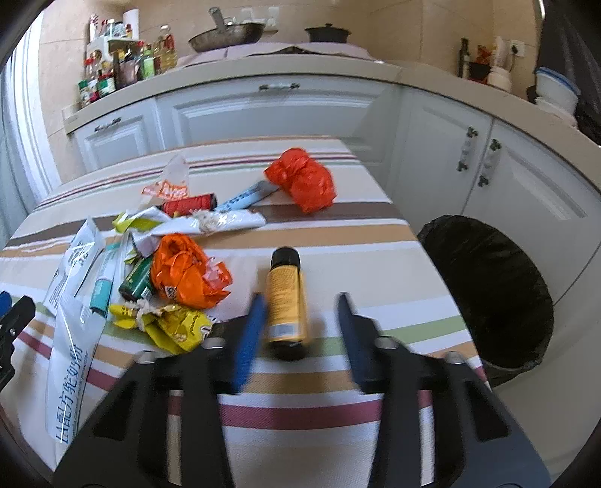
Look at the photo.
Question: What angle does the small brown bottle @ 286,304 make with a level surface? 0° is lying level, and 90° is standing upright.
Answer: 1 degree

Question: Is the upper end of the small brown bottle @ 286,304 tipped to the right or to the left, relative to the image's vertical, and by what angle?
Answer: left by 2 degrees

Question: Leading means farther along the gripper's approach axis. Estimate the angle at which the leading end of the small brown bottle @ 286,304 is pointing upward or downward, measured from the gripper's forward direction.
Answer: up by 27 degrees

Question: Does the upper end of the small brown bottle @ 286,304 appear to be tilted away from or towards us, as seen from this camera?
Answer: away

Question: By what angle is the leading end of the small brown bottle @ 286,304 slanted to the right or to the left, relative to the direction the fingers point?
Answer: left by 4 degrees

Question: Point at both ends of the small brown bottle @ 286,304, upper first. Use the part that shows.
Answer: 284,247 and 288,360

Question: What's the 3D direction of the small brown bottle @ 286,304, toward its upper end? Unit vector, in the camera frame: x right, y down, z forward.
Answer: x=-0.06, y=-0.67, z=0.74

